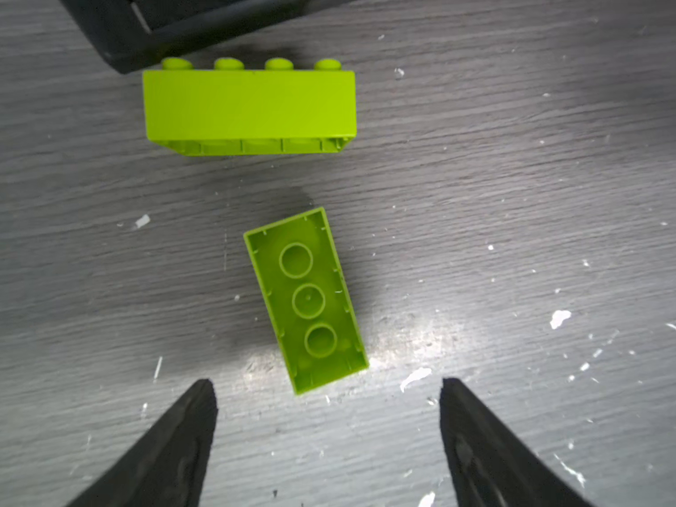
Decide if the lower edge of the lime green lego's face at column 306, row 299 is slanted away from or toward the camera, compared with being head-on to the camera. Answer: Away
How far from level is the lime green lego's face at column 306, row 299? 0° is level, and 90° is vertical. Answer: 2 degrees
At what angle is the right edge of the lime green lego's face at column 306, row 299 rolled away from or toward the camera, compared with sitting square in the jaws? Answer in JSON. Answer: {"direction": "away", "degrees": 4}
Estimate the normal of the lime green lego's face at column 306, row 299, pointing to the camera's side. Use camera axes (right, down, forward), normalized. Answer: x=0.13, y=0.19, z=-0.97
